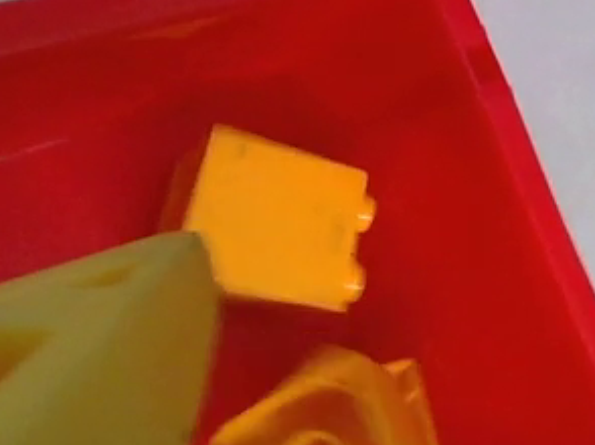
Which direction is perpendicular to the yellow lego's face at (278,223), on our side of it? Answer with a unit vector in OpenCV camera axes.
(0.42, -0.07, -0.90)
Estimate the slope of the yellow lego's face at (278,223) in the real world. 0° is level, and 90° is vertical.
5°
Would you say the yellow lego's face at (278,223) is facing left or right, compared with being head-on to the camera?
Right
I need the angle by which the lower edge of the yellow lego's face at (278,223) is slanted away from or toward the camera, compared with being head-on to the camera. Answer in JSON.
{"direction": "toward", "degrees": 4}
